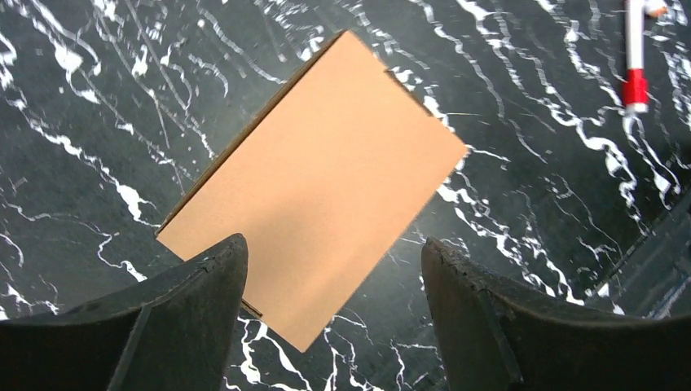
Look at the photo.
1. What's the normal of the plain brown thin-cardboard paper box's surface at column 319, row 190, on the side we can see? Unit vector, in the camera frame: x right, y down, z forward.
(0.21, 0.01, -0.98)
